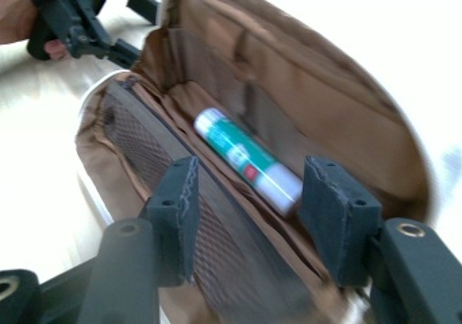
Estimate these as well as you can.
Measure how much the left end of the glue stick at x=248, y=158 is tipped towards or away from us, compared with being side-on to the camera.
Away by 29°
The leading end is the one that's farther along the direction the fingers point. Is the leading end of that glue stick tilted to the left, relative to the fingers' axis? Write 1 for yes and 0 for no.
1
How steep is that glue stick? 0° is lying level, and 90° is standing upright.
1°
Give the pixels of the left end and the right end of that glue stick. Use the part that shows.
x=201, y=113 and x=296, y=204
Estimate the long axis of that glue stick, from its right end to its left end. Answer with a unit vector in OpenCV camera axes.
[-0.61, -0.61, 0.50]
